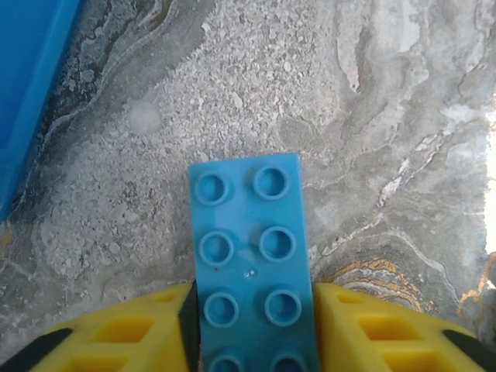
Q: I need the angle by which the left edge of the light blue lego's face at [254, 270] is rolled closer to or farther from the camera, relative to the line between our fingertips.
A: 7° farther from the camera.
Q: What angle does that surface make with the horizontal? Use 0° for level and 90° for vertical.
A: 2°.
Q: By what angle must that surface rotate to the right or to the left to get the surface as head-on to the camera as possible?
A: Turn it 8° to the right.
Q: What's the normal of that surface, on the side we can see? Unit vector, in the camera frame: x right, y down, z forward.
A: x=-0.15, y=-0.08, z=-0.98
